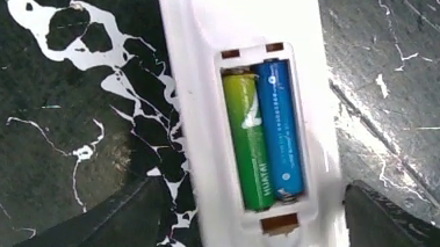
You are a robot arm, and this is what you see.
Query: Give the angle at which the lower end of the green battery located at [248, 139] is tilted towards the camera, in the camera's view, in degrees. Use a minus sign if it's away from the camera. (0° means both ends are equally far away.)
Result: -11
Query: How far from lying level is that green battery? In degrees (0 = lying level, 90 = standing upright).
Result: 0 deg
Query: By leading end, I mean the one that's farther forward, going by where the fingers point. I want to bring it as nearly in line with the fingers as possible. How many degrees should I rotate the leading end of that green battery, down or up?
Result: turn it 51 deg down
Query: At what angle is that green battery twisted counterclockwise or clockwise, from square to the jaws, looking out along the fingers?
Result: 12 deg counterclockwise
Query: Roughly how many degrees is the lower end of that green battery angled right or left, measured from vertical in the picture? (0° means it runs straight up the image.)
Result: 9 deg right
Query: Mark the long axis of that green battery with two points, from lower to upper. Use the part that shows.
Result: [259, 210] and [237, 69]
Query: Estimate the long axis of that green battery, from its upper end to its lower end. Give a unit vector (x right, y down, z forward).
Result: x=0.16, y=0.98, z=0.15
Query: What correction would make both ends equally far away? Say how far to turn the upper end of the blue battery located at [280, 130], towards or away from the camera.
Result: turn it 12 deg away from the camera
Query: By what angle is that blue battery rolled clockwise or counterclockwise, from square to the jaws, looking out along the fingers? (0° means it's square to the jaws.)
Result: 13 deg counterclockwise
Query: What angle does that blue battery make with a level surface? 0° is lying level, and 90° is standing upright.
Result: 1 deg
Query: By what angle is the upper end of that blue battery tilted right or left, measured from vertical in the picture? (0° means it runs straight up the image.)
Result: 9 deg left
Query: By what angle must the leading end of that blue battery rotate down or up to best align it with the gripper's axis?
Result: turn it 52 deg down
